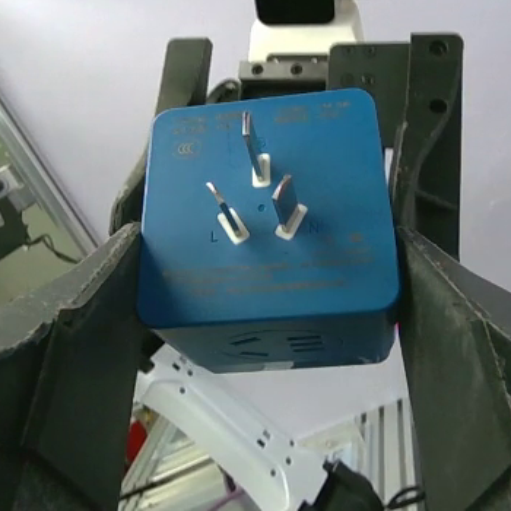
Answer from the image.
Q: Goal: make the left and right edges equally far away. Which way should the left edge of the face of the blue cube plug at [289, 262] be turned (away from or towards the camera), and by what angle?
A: Turn it towards the camera by 7 degrees
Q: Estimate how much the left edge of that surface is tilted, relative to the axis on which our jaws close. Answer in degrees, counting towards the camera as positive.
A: -7
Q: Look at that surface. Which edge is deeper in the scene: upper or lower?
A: The upper edge
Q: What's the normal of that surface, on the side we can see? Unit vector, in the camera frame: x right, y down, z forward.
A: [-0.17, -0.36, -0.92]
